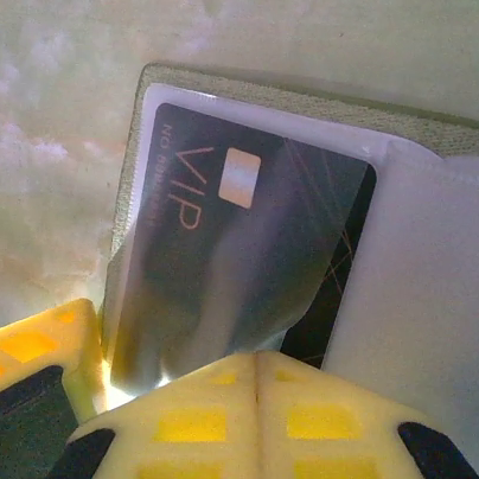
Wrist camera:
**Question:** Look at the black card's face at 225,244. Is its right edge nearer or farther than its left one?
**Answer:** nearer

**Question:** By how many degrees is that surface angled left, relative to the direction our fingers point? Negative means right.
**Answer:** 34

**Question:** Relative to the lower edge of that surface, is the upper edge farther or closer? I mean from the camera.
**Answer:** closer

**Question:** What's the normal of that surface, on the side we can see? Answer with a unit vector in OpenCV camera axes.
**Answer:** (-0.56, 0.15, -0.81)

